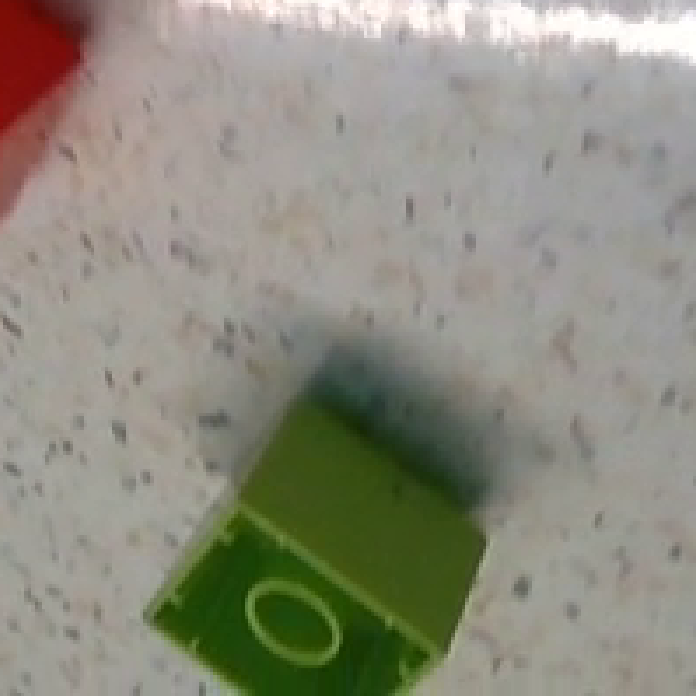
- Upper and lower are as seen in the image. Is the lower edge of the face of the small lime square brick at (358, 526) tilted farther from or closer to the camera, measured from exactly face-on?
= closer
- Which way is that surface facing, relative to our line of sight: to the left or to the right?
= right
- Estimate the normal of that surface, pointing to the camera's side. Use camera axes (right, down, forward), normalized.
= [0.46, -0.56, -0.69]
